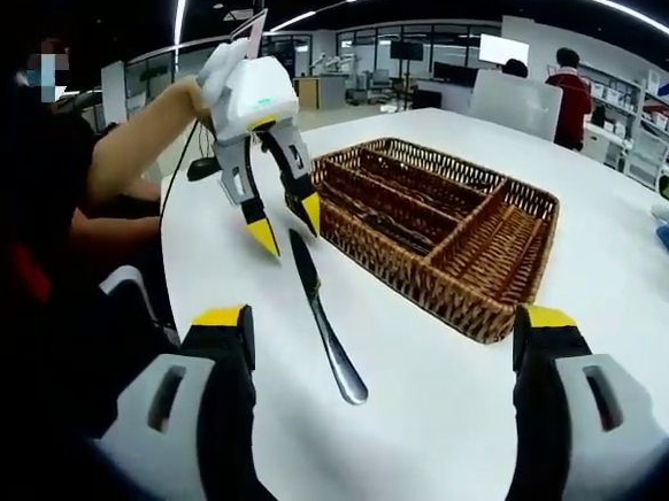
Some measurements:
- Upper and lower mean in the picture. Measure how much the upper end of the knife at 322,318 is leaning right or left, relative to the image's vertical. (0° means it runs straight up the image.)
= 20 deg left
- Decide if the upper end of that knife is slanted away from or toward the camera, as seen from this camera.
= away
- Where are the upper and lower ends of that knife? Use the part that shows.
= 295,227 and 358,405
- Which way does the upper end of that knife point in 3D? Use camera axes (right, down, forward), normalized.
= [-0.28, -0.63, 0.72]
